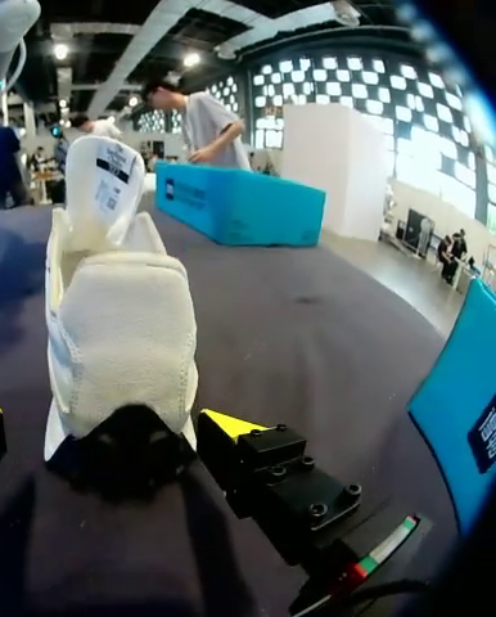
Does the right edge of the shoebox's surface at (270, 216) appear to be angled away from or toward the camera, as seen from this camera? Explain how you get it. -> Normal (right, down, forward): [0.58, 0.52, -0.63]
Result: away from the camera
